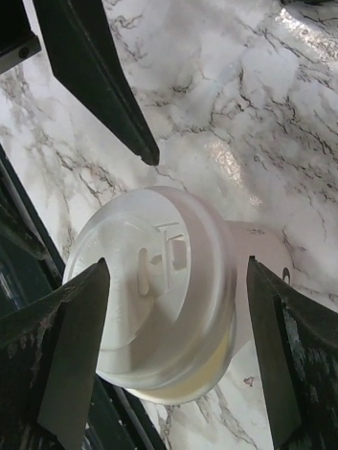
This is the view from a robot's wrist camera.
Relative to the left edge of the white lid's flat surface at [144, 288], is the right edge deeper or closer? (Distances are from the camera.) Closer
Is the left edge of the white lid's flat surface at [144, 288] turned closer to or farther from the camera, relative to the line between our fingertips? Farther from the camera
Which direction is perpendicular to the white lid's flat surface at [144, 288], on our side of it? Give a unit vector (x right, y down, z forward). (-0.62, -0.21, -0.76)
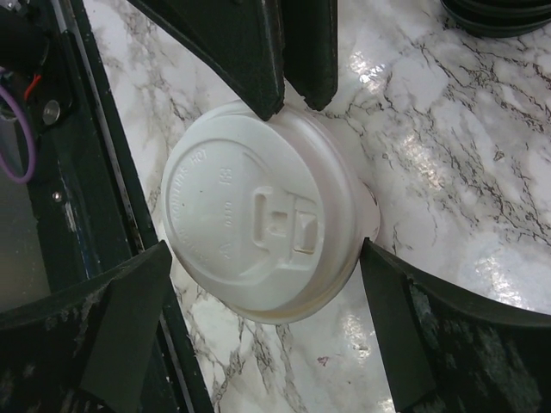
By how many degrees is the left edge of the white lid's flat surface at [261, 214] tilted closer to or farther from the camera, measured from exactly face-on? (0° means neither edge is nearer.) 27 deg farther from the camera
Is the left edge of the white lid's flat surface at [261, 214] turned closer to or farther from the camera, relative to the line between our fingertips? Farther from the camera
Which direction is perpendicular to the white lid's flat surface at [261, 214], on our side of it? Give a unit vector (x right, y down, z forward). (-0.40, 0.15, -0.90)
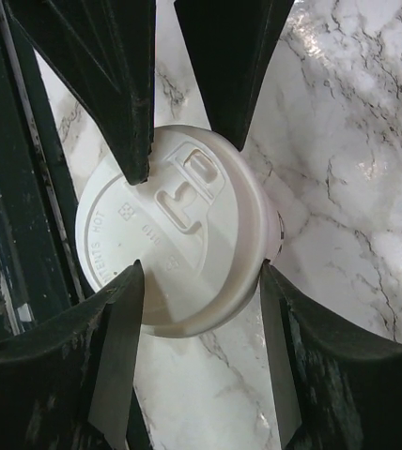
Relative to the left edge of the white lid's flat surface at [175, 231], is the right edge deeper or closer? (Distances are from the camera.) Closer
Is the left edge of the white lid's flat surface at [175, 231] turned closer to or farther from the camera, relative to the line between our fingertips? Farther from the camera
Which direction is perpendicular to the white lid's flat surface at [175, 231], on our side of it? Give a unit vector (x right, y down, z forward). (-0.40, -0.04, -0.92)
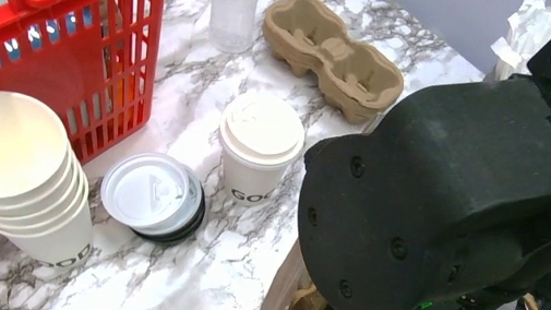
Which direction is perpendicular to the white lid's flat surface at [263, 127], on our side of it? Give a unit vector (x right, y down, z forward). (0.21, -0.58, -0.78)
